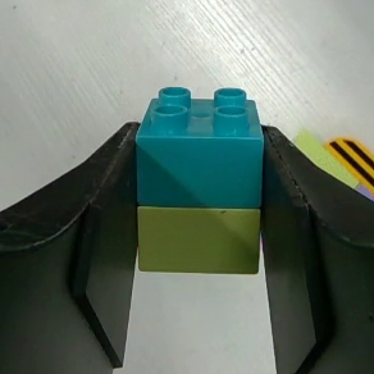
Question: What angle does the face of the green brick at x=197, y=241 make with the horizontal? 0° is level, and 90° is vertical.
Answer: 35 degrees.

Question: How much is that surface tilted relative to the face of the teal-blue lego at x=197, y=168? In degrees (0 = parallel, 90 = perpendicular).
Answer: 2 degrees.

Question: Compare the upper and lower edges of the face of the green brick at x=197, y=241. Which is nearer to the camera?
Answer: Upper.

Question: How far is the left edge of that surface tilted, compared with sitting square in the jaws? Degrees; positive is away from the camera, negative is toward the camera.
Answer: 1

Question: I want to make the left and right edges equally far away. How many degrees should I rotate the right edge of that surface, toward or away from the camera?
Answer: Turn it 2 degrees away from the camera.

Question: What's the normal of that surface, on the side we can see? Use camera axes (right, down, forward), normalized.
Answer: [-0.05, 0.49, -0.87]

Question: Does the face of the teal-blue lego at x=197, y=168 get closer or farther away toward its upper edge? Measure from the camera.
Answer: Closer.

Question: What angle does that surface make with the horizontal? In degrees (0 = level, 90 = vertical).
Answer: 34 degrees.

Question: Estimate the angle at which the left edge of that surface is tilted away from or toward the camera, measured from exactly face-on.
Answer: 3 degrees away.

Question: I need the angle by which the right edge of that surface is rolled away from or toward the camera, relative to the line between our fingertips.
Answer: 2 degrees toward.

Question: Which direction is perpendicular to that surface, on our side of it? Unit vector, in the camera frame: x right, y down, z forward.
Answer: [-0.07, 0.47, -0.88]

